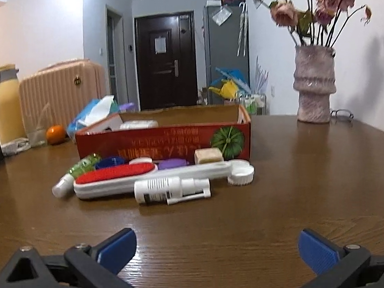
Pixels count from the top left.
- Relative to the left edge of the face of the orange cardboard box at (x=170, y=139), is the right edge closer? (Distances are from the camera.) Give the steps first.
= Normal (right, down, forward): (-0.09, 0.30, -0.95)
Result: yes
